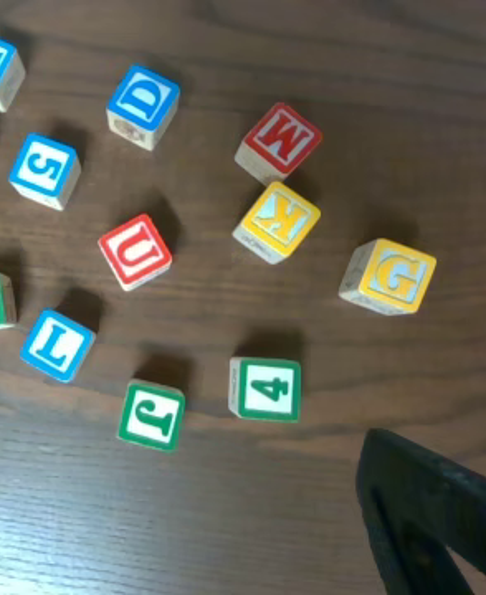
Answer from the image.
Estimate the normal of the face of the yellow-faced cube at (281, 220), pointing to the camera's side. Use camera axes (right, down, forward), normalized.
x=0.16, y=-0.06, z=-0.98
